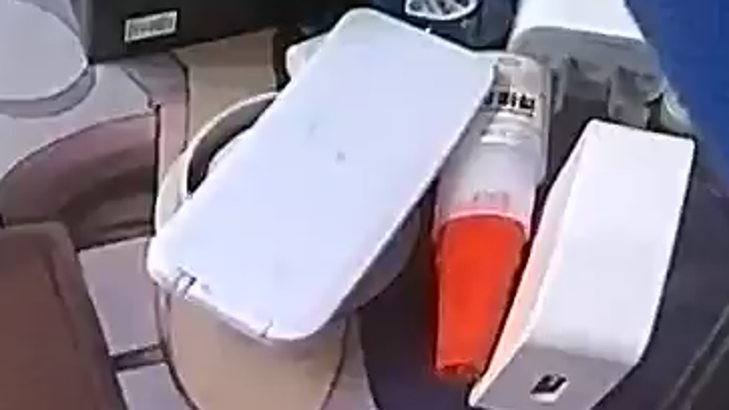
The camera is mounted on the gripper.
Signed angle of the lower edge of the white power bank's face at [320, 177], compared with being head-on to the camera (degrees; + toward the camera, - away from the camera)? 30
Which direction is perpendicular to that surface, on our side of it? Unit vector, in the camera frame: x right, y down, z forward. x=0.18, y=-0.48, z=-0.86
